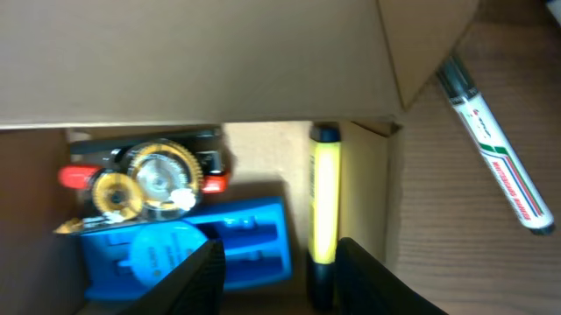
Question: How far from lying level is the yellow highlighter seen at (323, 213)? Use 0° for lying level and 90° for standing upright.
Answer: 1°

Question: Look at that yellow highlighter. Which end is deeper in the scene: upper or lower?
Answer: the lower end

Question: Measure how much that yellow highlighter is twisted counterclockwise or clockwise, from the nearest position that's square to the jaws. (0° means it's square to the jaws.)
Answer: clockwise by 1°

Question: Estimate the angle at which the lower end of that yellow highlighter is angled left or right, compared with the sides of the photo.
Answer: left by 3°

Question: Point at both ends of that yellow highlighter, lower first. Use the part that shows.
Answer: (317, 310) and (328, 126)

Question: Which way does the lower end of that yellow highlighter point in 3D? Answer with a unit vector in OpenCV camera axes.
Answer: x=-0.02, y=0.98, z=0.21

